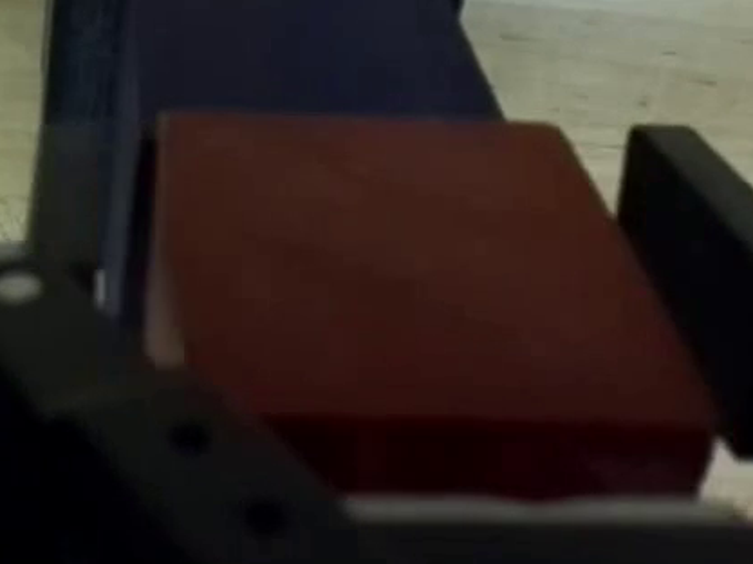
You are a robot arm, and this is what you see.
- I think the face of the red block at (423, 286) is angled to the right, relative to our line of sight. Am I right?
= yes
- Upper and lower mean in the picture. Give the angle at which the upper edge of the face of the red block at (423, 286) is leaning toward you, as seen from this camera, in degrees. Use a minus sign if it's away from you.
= -49
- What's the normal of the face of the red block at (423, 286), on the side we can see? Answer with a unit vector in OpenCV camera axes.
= x=0.15, y=-0.74, z=-0.65
